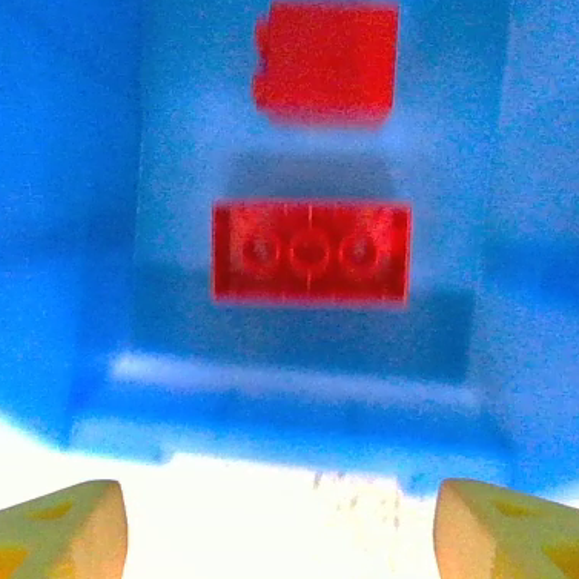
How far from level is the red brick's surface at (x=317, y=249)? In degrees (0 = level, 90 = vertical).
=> 0 deg
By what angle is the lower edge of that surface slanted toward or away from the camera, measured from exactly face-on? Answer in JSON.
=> {"direction": "away", "degrees": 3}
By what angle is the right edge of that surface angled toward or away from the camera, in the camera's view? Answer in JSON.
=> {"direction": "none", "degrees": 0}
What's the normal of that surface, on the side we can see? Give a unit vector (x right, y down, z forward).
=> [-0.05, 0.12, -0.99]
